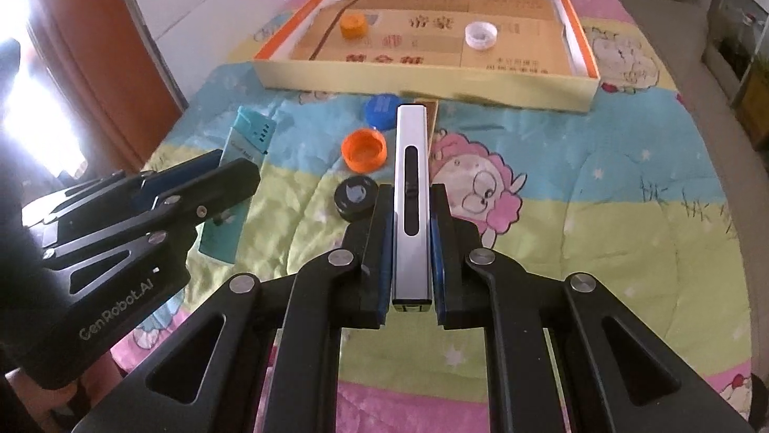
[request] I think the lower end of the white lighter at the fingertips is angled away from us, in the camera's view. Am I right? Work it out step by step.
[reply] Ends: lower (411,311); upper (412,104)
Axis, upper to lower (right, down, forward): [-0.05, 0.93, -0.35]
Result: No.
